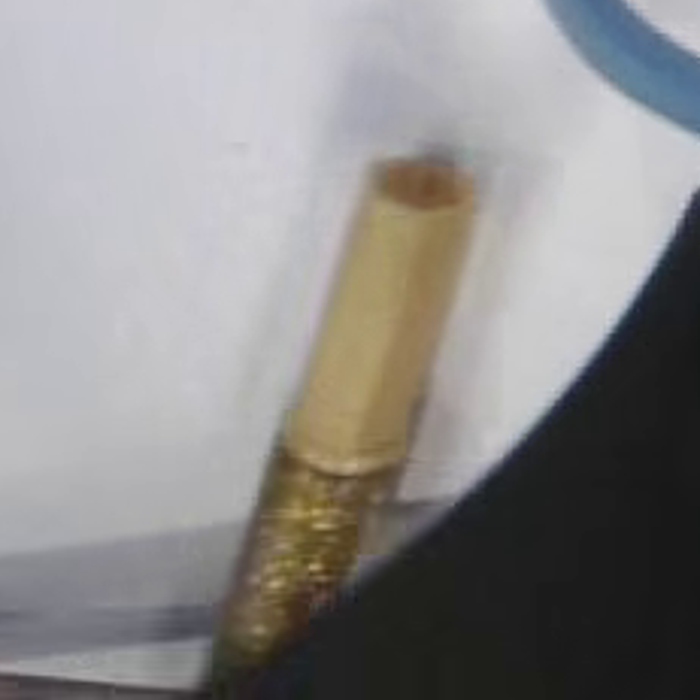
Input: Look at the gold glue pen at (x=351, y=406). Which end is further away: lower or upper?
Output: The lower end
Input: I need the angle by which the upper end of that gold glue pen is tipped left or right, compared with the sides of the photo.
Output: 19° right
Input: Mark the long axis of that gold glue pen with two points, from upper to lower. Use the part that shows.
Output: (x=434, y=160) and (x=258, y=686)
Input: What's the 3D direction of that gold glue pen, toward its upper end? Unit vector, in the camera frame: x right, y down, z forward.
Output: [0.22, -0.79, -0.57]
